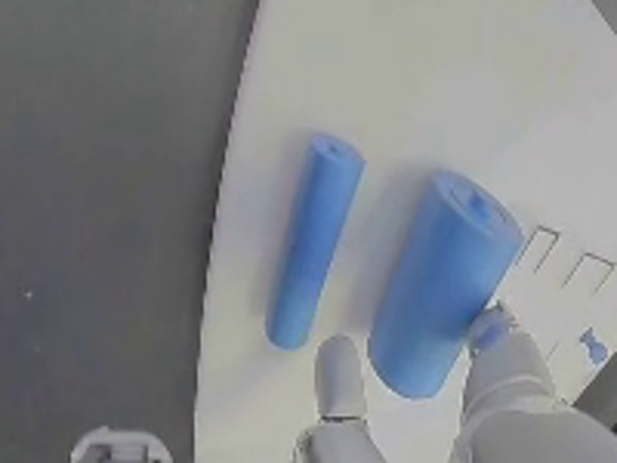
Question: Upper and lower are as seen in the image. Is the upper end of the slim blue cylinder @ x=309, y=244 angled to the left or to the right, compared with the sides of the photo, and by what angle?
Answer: 16 deg right.

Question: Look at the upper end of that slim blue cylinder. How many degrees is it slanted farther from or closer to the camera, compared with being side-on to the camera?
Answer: 32 deg closer.

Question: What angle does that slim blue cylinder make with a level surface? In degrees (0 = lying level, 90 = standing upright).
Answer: 2 deg.

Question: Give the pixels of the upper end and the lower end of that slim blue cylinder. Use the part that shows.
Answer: x=342, y=141 and x=281, y=348

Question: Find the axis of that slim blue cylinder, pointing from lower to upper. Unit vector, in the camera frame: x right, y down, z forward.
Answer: x=0.29, y=-0.83, z=-0.48

